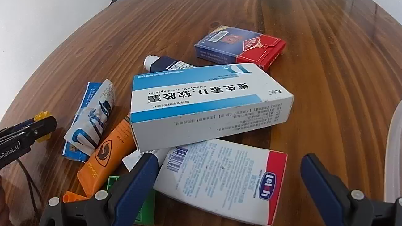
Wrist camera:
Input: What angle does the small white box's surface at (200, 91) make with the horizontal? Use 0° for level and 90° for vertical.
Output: 15°
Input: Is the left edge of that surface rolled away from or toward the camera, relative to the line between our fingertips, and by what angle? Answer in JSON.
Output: {"direction": "toward", "degrees": 5}
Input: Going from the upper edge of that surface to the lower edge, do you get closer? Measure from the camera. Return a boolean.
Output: true
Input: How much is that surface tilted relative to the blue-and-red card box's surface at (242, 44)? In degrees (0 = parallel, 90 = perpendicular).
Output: 17°
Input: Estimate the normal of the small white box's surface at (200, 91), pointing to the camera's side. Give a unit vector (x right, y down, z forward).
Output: (-0.01, -0.77, -0.64)
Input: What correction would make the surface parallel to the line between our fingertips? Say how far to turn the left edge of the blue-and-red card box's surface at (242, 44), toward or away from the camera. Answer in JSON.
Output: {"turn": "toward", "degrees": 7}
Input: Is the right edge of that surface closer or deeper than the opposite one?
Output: closer
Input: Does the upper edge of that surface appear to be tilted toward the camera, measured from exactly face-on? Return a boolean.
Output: false
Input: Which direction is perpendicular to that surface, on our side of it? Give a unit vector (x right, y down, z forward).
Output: (-0.23, -0.61, -0.76)
